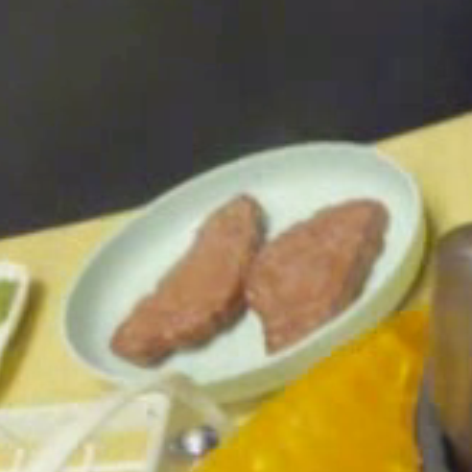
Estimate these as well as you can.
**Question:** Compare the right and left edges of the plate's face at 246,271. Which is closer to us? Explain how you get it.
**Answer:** Normal (right, down, forward): [-0.45, -0.74, -0.50]
Result: The right edge

